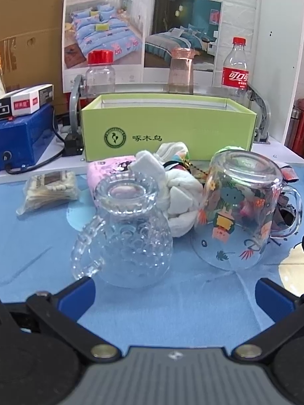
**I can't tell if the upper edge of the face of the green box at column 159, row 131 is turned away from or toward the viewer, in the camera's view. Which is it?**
toward the viewer

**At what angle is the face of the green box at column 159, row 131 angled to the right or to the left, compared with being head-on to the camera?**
to the right by 3°

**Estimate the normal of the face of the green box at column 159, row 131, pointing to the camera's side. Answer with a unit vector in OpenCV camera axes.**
x=0.03, y=0.53, z=-0.85

